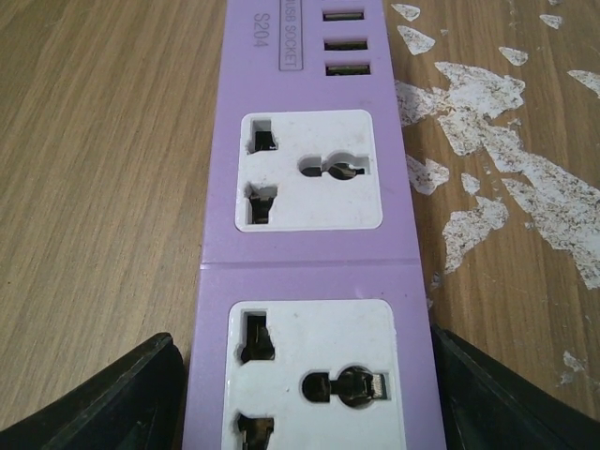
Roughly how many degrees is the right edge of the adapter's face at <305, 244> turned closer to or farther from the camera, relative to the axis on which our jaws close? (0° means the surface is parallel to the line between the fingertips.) Closer by 2°
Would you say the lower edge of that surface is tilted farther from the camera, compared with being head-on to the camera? No
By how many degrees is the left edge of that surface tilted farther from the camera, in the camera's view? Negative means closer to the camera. 2
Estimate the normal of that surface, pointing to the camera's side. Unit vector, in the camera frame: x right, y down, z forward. x=-0.04, y=-0.39, z=-0.92
